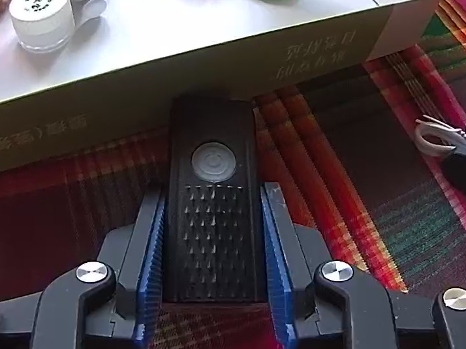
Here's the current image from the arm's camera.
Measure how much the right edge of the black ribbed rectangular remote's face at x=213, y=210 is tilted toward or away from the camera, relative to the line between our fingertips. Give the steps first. Normal (right, down, forward): x=0.12, y=-0.40, z=-0.91
Line between the fingertips: x=1.00, y=0.00, z=0.07
Result: 3° away from the camera
